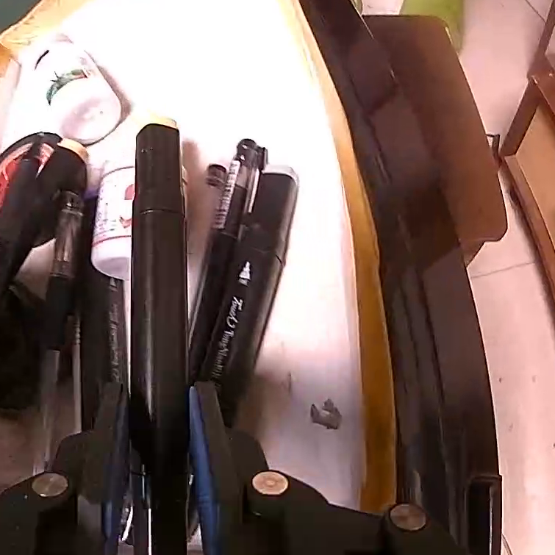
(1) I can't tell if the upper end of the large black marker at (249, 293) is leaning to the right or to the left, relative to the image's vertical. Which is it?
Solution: to the right
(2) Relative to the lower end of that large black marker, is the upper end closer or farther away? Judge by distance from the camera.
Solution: farther away
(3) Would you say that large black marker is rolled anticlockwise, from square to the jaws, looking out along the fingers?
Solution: no
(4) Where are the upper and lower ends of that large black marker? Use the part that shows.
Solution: (280, 166) and (213, 420)
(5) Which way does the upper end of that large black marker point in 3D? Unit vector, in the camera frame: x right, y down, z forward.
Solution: (0.23, -0.93, 0.29)
